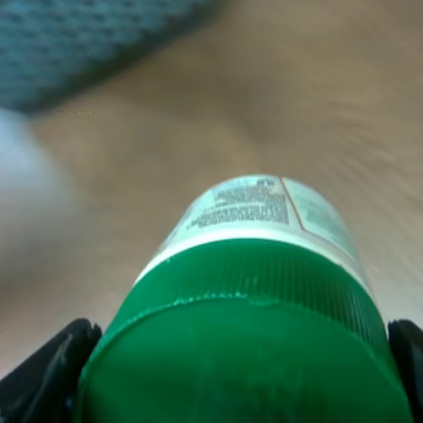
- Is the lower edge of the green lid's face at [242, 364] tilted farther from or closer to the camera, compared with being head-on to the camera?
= farther
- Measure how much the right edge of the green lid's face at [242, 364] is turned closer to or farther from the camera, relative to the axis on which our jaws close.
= 3° closer
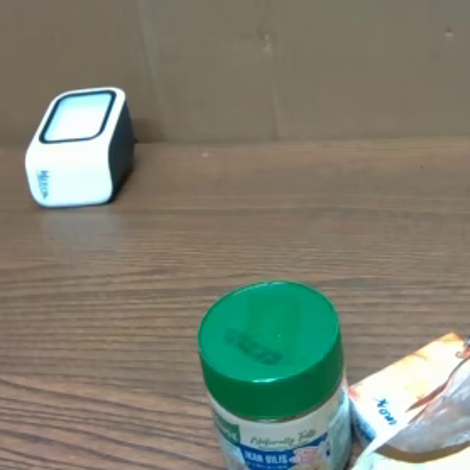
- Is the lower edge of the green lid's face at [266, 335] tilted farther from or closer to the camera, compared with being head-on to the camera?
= closer
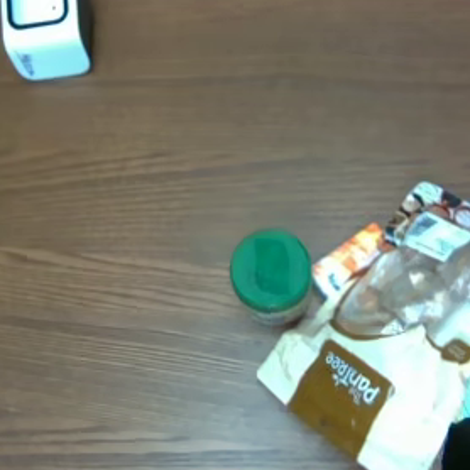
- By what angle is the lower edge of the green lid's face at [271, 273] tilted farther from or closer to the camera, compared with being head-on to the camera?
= 14° closer
